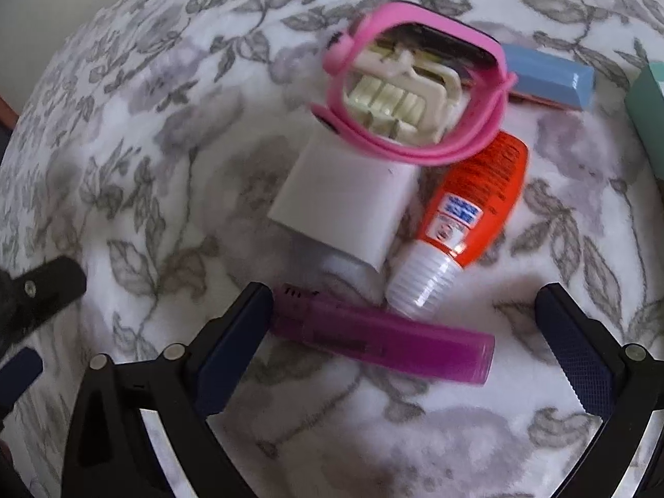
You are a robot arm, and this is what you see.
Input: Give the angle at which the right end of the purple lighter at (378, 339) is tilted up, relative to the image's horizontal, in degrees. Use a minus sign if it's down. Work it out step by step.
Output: Ends: right (491, 363); left (269, 303)
Result: -15
